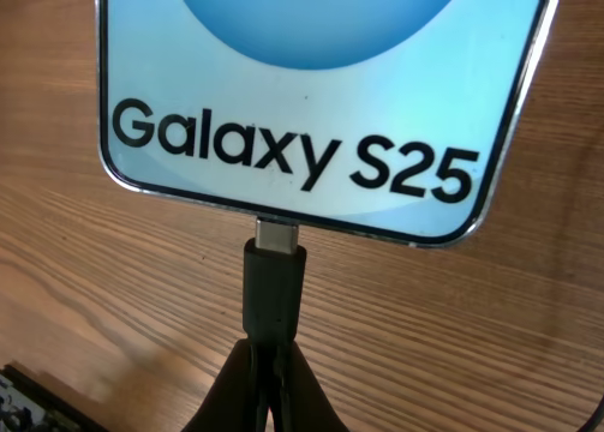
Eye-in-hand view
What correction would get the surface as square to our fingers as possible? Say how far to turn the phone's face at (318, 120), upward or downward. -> turn it 10° down
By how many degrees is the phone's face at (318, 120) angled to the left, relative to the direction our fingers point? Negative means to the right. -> 13
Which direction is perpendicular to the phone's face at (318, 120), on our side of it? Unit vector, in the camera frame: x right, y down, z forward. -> (-0.15, 0.25, -0.96)
